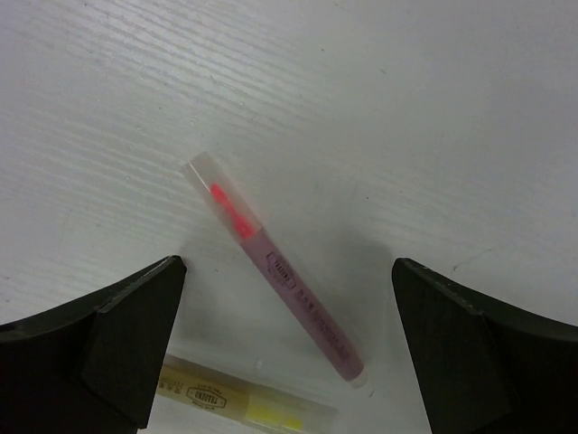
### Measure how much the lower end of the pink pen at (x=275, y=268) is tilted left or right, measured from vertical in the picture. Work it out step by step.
Ends: lower (x=364, y=384); upper (x=192, y=160)
Result: right by 38 deg

